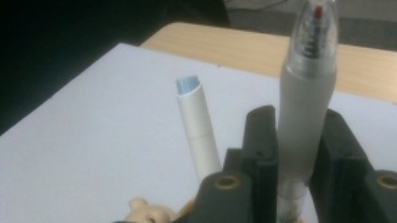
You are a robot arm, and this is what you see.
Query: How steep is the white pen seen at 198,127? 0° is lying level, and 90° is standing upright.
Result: 53 degrees
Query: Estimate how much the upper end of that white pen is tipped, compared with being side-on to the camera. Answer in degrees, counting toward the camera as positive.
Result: 8
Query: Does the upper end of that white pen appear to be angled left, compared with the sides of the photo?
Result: Yes
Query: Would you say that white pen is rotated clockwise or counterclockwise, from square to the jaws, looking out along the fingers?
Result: Counterclockwise
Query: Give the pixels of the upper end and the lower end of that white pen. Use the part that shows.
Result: 186,76 and 210,179
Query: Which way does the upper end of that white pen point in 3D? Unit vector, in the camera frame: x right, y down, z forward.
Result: x=-0.22, y=-0.97, z=-0.09
